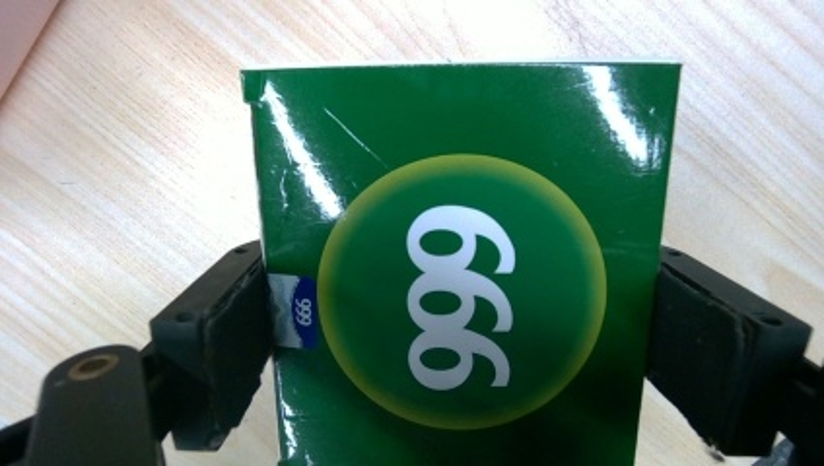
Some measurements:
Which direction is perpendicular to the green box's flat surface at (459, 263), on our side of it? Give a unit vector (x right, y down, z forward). [-0.06, 0.20, -0.98]
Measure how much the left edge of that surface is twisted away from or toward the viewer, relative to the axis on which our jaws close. away by 4°
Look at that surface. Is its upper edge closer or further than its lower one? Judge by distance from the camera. closer
